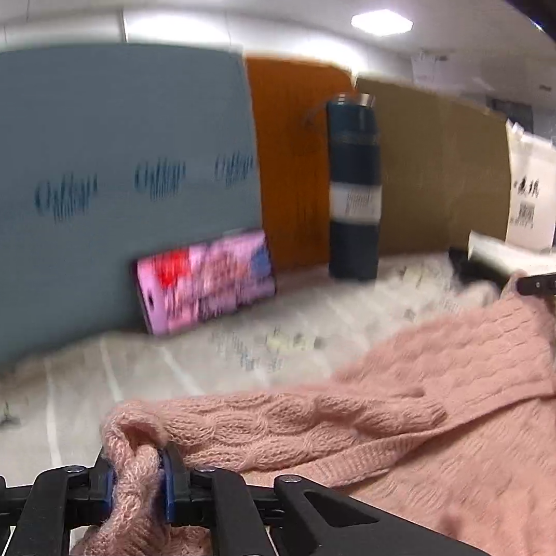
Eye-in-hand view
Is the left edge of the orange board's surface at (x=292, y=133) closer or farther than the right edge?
Closer.

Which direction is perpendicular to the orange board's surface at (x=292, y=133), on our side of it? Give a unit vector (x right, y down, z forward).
[0.37, 0.37, -0.85]

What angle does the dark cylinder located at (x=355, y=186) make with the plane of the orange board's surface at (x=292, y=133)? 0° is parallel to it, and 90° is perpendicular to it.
3°.

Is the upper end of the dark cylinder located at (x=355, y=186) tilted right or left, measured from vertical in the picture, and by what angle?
0°.

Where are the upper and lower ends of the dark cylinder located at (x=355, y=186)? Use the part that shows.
(x=352, y=93) and (x=350, y=280)

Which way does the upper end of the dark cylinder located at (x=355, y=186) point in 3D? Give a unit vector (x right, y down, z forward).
[0.04, -0.94, -0.33]

